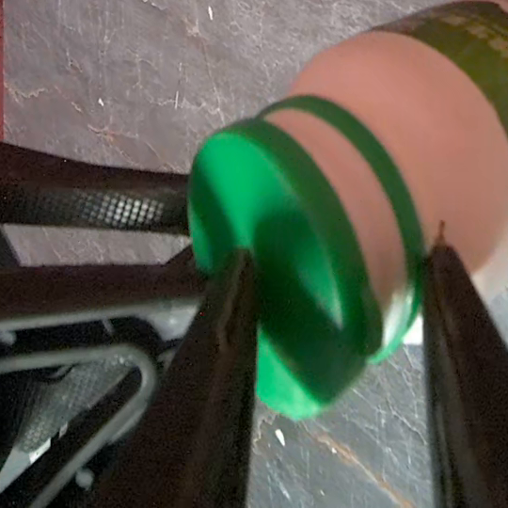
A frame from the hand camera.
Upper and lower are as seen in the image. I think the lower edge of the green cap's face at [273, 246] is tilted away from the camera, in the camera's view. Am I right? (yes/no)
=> yes
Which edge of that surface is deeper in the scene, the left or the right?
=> the left edge
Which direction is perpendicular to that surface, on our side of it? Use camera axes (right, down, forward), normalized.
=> x=-0.76, y=0.30, z=-0.58
